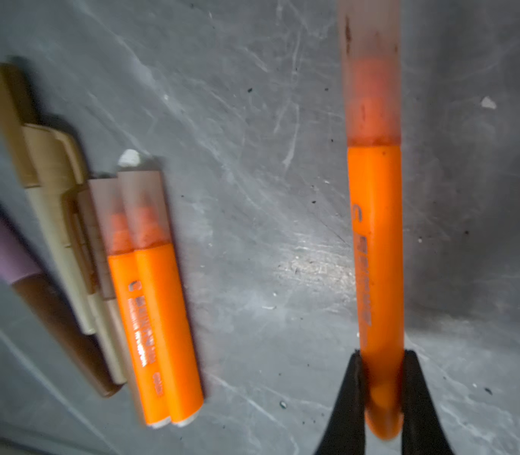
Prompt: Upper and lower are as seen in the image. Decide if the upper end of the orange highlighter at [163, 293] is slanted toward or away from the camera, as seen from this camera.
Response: Toward

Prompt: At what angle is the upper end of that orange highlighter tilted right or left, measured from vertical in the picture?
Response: Left by 13 degrees

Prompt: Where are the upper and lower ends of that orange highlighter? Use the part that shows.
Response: [136, 170] and [192, 421]

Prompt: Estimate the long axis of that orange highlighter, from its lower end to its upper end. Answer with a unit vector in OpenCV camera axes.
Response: [-0.14, -0.97, -0.17]

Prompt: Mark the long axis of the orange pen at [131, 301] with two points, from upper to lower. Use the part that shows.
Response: [102, 178] and [161, 426]

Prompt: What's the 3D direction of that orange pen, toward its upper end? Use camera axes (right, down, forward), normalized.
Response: [-0.15, -0.98, -0.14]

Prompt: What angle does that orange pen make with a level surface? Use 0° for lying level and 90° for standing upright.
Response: 1 degree

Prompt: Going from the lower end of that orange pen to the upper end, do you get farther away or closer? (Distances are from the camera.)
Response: Closer

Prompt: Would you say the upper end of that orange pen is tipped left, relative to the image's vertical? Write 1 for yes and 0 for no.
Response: 1

